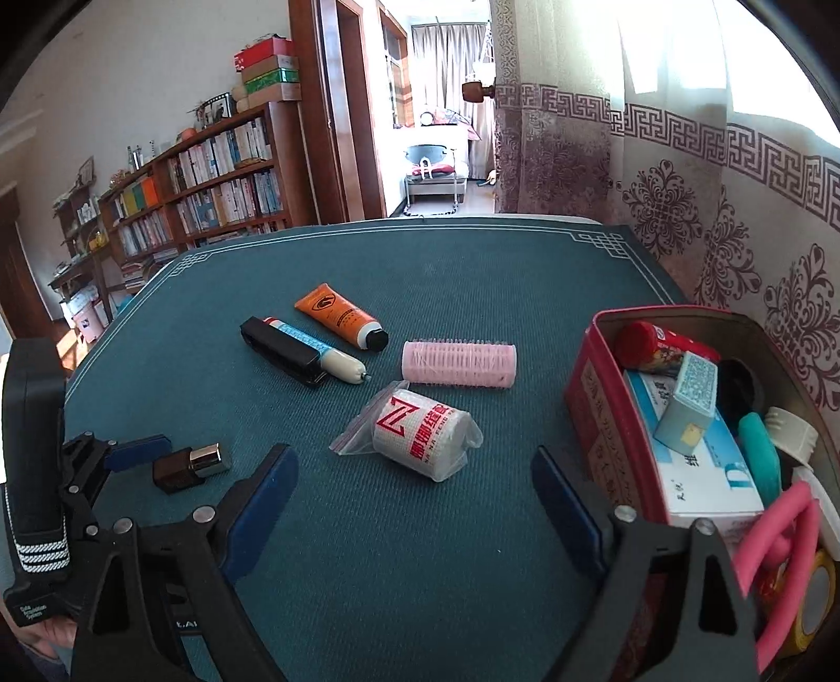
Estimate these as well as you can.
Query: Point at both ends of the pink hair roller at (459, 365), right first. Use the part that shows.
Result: (516, 368) and (401, 361)
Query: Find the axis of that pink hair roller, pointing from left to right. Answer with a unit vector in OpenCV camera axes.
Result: [0.99, 0.05, -0.14]
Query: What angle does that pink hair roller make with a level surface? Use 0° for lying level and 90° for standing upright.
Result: 1 degree
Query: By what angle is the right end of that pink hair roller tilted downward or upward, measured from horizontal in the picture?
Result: 4 degrees downward
